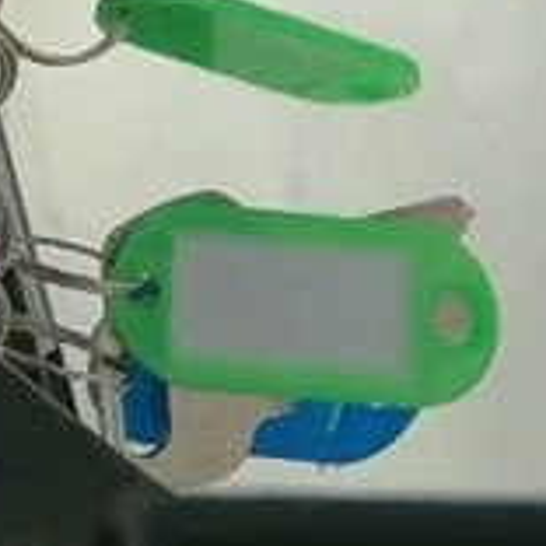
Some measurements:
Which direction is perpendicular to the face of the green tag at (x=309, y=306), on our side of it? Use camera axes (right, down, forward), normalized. [0.35, -0.05, -0.94]
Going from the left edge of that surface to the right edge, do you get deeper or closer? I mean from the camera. deeper
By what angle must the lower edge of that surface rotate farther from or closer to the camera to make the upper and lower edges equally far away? turn it farther from the camera by 2 degrees
